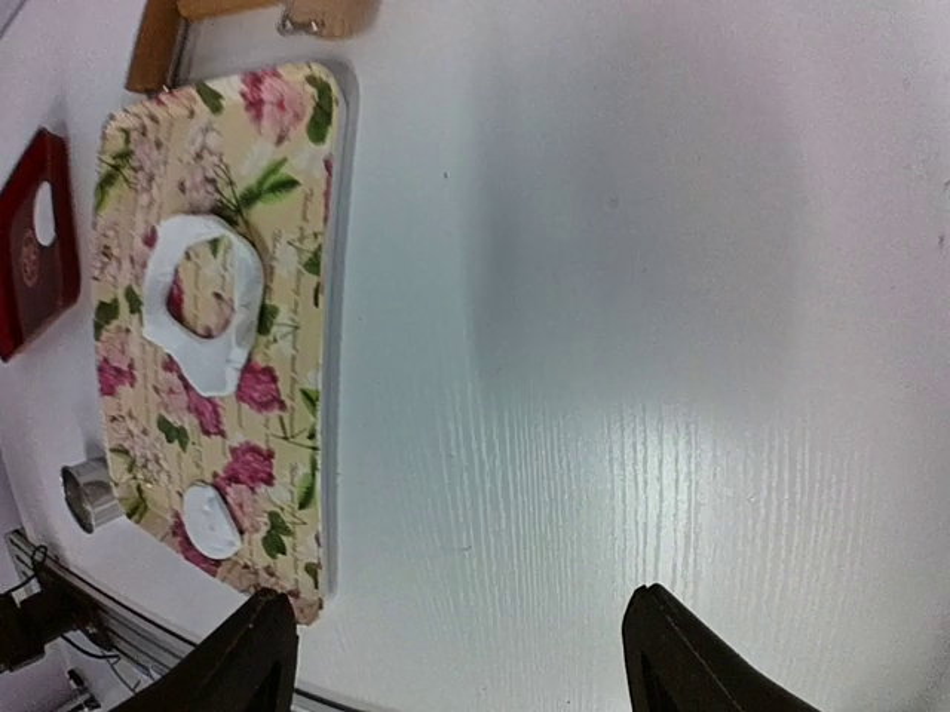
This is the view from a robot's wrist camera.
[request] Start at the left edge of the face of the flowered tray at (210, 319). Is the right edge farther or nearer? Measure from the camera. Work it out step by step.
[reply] Normal (right, down, forward): [-0.37, 0.18, -0.91]
Result: Nearer
